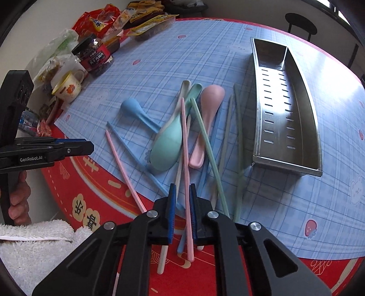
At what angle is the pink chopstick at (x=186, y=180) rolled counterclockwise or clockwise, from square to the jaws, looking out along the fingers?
3 degrees counterclockwise
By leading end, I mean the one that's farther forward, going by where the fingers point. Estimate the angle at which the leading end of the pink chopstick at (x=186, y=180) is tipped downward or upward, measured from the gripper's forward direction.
58 degrees upward
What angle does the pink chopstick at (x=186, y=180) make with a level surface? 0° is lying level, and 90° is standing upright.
3 degrees
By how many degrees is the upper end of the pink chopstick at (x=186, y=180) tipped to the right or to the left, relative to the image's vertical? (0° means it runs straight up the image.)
2 degrees to the left
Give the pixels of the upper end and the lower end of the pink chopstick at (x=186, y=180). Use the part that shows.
(x=182, y=97) and (x=189, y=261)
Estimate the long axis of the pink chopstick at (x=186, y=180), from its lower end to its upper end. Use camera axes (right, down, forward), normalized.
[-0.04, -0.95, 0.32]
